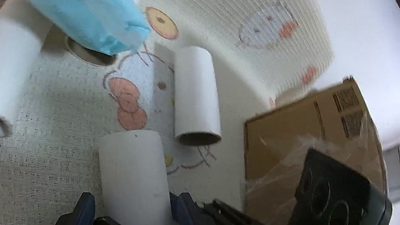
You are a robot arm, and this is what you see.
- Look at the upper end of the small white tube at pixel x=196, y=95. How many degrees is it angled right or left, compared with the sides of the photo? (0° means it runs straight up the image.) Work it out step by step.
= Ends: upper x=193, y=46; lower x=197, y=145
Result: left by 2°
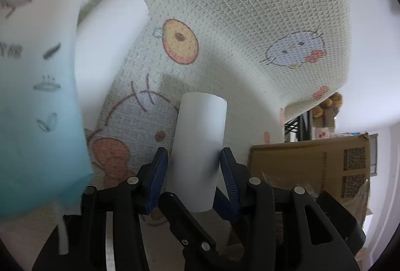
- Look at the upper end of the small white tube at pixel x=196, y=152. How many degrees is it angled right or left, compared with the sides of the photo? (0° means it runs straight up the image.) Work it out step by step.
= Ends: upper x=203, y=93; lower x=189, y=212
Result: right by 7°
